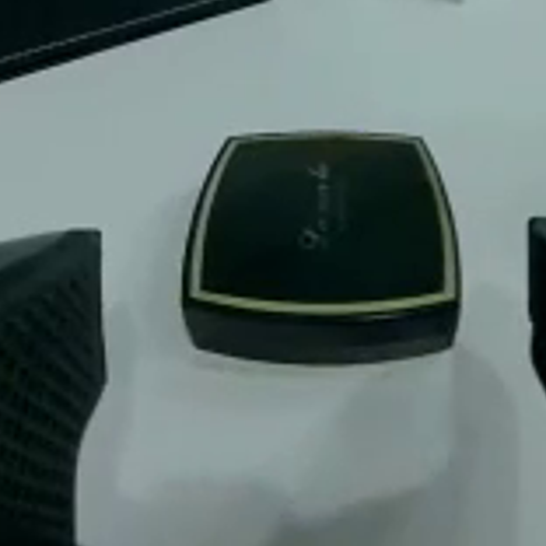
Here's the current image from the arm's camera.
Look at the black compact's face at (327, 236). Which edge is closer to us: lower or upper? lower
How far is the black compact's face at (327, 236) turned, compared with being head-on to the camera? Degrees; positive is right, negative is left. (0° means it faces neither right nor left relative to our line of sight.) 0
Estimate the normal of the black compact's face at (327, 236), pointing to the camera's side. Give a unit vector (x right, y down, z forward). (-0.06, -0.60, -0.80)
